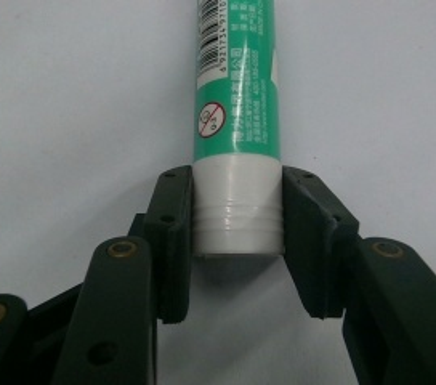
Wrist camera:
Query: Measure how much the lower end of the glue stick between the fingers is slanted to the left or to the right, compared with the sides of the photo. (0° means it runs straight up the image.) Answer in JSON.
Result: {"direction": "none", "degrees": 0}
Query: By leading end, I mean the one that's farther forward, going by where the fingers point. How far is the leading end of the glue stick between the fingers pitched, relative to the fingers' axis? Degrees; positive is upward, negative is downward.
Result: 66
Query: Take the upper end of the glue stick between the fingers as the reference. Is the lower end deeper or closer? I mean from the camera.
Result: closer
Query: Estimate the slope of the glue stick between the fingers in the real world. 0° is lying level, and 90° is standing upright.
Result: 6°
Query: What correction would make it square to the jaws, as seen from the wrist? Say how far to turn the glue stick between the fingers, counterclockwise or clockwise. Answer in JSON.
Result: {"turn": "CCW", "degrees": 1}
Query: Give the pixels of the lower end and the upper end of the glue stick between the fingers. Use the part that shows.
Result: <235, 256> and <237, 0>
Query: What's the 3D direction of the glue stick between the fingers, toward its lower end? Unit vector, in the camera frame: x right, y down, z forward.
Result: x=-0.01, y=0.99, z=-0.11
